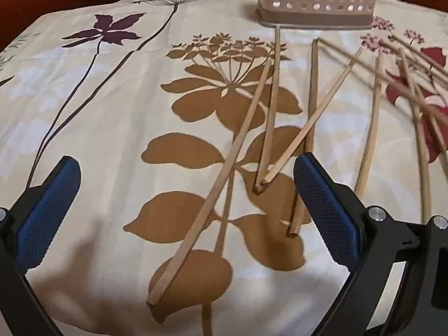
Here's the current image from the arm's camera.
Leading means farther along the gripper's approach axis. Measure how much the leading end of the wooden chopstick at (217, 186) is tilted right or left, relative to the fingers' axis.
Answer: right by 29 deg
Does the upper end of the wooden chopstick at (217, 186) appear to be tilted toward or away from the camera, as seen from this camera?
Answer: away from the camera
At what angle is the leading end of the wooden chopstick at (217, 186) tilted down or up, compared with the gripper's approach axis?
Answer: up by 26 deg
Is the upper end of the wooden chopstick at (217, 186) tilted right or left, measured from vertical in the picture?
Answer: right
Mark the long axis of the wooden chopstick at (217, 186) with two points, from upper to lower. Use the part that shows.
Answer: (272, 58) and (150, 306)
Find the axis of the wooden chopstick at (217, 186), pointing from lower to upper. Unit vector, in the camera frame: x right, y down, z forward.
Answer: [0.36, -0.78, 0.52]
